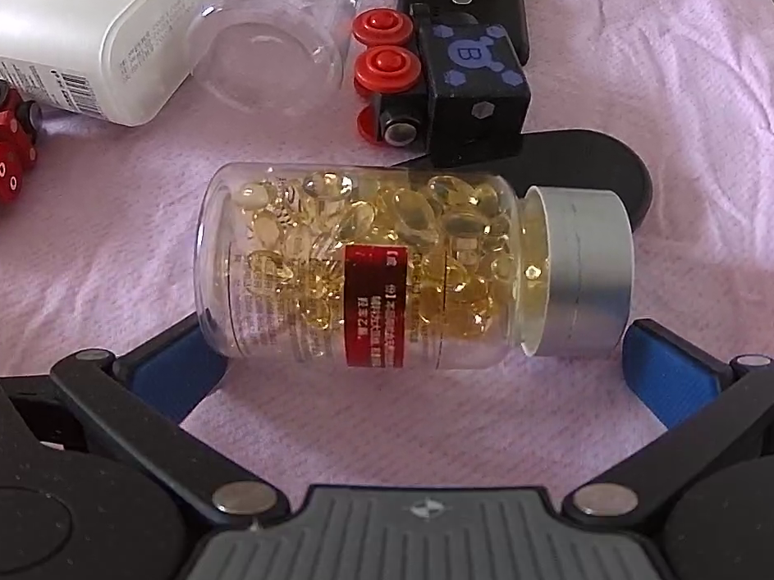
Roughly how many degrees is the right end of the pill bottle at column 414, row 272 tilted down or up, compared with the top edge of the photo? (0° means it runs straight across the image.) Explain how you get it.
Ends: right column 633, row 281; left column 195, row 255
Result: 3 degrees down
